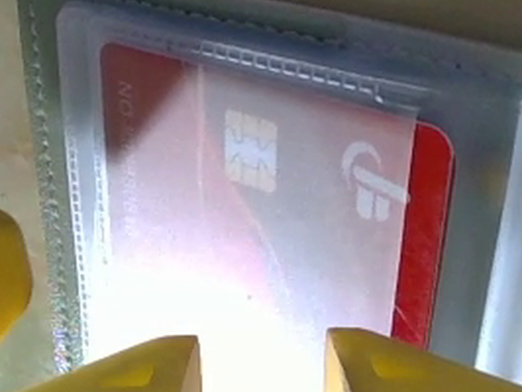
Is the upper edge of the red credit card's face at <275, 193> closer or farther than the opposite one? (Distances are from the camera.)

Closer

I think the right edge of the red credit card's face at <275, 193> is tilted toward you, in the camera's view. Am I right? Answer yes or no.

Yes

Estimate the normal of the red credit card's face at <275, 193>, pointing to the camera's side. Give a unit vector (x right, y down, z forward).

(-0.53, 0.43, -0.73)

